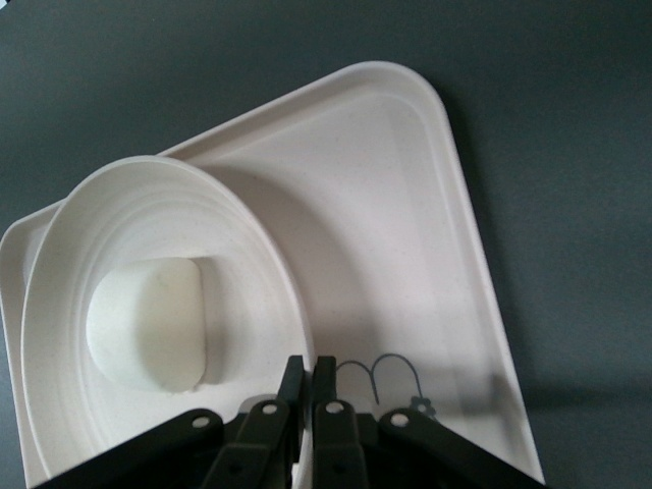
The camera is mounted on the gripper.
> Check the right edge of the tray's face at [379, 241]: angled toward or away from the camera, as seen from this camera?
Toward
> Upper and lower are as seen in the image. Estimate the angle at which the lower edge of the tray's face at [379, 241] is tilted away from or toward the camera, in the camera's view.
Toward by 2°
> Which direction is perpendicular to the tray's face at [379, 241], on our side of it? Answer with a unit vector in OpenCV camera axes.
[-0.42, -0.02, -0.91]
